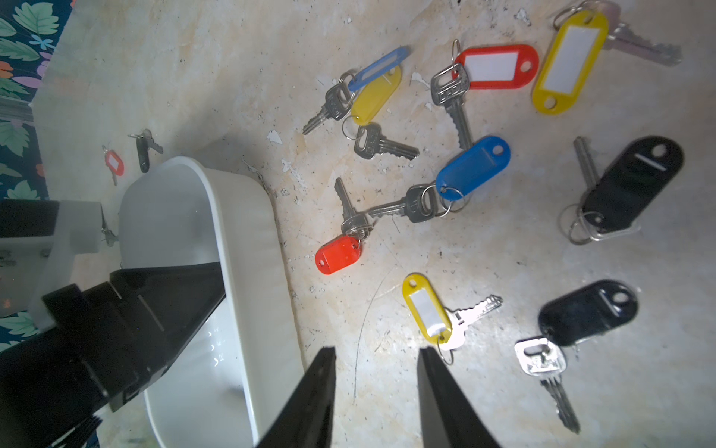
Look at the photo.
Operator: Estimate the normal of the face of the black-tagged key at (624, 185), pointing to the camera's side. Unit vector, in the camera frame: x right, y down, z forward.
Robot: x=-0.46, y=0.08, z=-0.88
